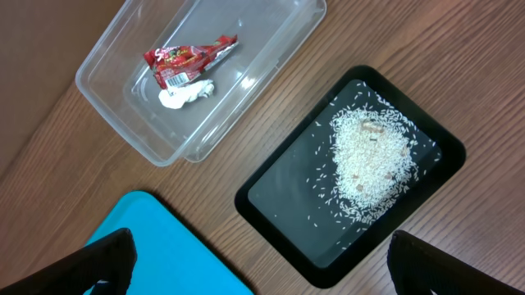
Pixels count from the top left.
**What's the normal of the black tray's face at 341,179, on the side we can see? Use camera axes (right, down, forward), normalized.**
[-0.19, 0.04, -0.98]

